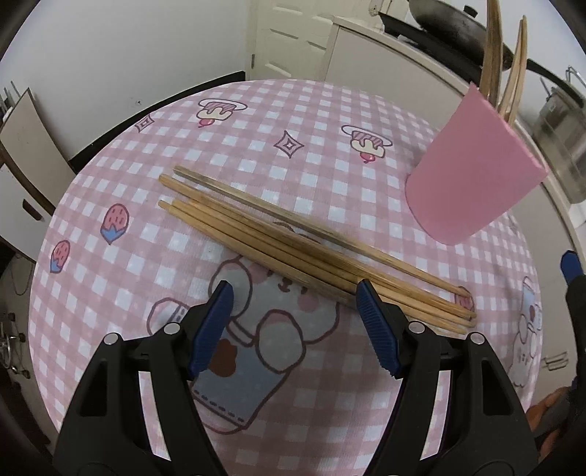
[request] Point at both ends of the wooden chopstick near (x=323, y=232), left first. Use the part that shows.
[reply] (x=174, y=168) and (x=470, y=297)
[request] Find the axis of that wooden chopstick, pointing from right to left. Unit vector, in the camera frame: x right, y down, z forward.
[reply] (-0.92, -0.40, 0.05)
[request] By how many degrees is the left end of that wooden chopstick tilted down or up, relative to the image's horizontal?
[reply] 23 degrees up
